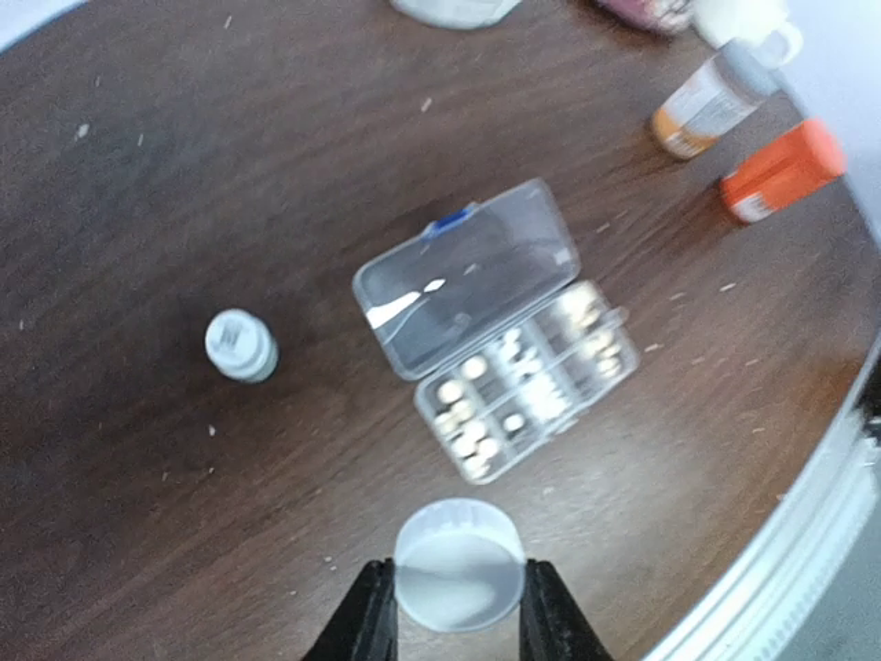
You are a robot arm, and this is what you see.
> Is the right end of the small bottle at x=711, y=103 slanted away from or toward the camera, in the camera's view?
toward the camera
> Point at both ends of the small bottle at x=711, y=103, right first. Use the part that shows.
x=761, y=61 and x=662, y=145
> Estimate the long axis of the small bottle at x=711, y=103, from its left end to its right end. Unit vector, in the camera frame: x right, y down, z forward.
[0.23, -0.22, -0.95]
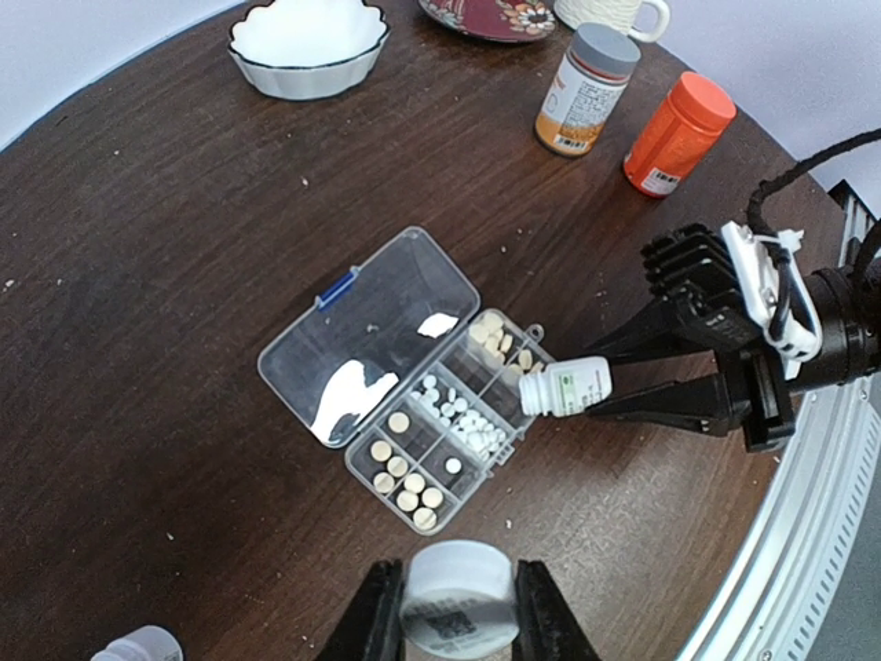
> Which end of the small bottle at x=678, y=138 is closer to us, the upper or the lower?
the upper end
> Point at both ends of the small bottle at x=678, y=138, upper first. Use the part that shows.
x=719, y=87 and x=636, y=188
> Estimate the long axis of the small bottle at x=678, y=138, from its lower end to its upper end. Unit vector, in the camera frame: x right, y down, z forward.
[0.20, -0.38, -0.90]
